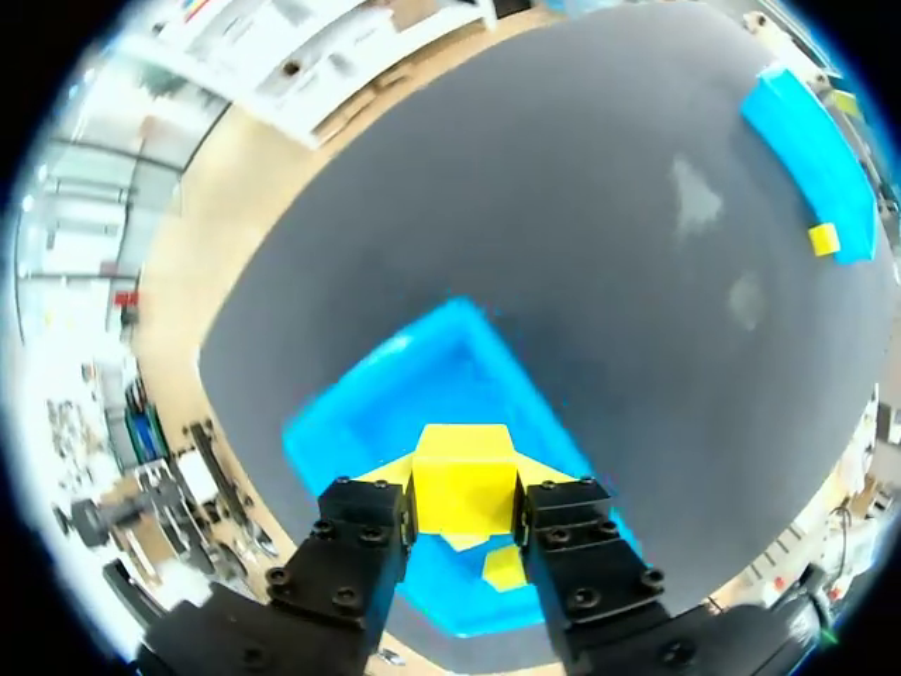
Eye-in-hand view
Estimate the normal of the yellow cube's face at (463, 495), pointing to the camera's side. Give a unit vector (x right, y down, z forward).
[-0.09, -0.02, -1.00]
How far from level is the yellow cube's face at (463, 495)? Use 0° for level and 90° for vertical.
10°
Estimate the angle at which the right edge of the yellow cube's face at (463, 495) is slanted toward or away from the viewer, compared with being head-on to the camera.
3° toward
